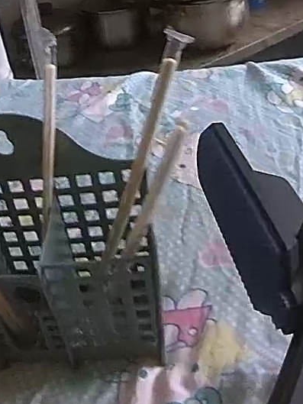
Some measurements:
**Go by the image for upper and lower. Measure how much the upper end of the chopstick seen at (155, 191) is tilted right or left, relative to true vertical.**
21° right

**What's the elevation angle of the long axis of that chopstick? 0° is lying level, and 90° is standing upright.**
68°

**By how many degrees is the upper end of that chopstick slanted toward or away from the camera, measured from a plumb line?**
8° toward the camera

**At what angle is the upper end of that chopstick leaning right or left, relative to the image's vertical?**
23° right

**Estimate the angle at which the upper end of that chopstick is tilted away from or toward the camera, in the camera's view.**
45° toward the camera

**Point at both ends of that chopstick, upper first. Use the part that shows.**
(183, 121) and (125, 259)

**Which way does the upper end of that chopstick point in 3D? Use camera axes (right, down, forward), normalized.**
x=0.27, y=-0.66, z=-0.70

